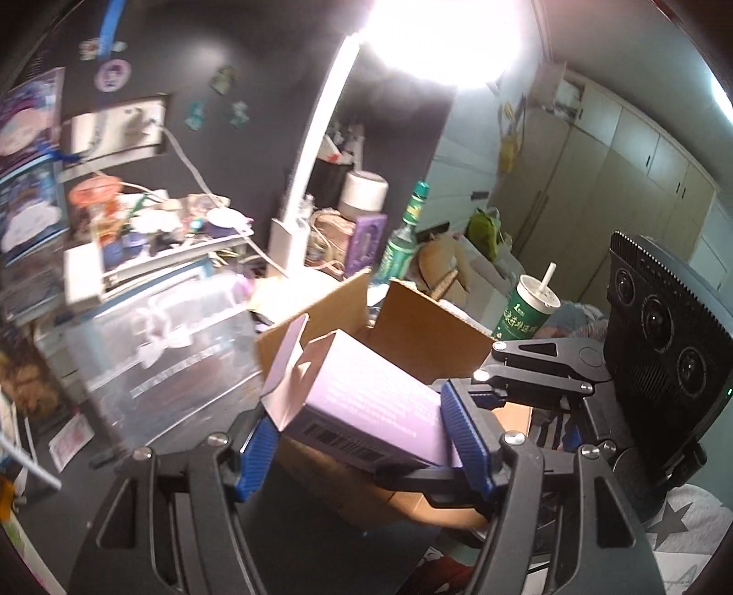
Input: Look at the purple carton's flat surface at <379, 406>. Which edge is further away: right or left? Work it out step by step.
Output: Normal (right, down, forward): [0.56, -0.58, -0.59]
Result: right
